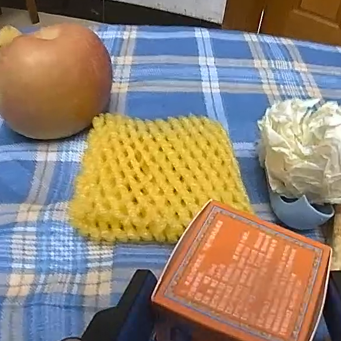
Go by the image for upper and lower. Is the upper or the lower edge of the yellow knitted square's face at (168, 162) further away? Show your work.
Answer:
Normal (right, down, forward): [0.08, -0.69, -0.72]
Result: upper
